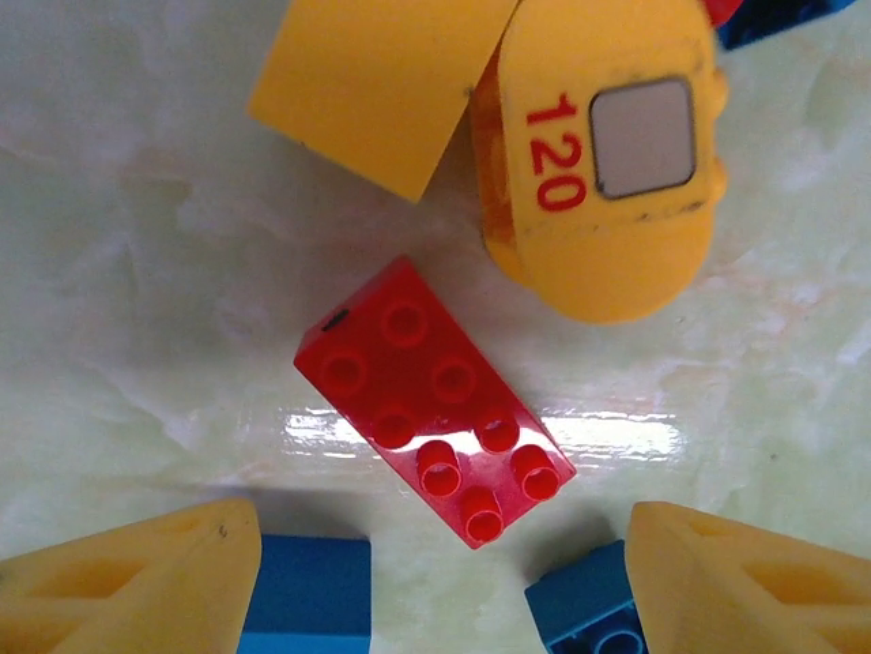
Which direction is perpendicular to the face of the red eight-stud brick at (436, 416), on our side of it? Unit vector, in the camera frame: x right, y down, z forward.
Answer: [0.19, 0.23, -0.95]
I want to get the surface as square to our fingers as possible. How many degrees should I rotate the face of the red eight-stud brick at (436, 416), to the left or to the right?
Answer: turn it 13 deg left
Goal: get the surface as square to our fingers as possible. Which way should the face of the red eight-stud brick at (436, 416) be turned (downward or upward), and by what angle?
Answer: turn it 16 deg down
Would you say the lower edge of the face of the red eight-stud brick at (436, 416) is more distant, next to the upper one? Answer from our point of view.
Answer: yes
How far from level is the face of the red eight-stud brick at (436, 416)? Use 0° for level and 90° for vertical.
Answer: 5 deg
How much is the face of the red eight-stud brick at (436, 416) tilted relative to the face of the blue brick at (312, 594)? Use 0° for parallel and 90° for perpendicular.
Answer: 84 deg
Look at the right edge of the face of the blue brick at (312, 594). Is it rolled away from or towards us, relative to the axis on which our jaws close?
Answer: away
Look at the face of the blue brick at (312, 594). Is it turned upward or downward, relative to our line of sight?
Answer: up
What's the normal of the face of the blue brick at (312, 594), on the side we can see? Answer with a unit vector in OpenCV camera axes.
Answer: [0.14, -0.94, -0.32]
